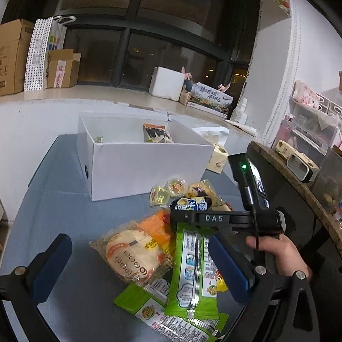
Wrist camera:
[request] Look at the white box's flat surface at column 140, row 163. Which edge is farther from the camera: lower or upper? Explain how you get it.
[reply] Normal (right, down, forward): x=0.53, y=0.57, z=-0.63
Result: The lower edge
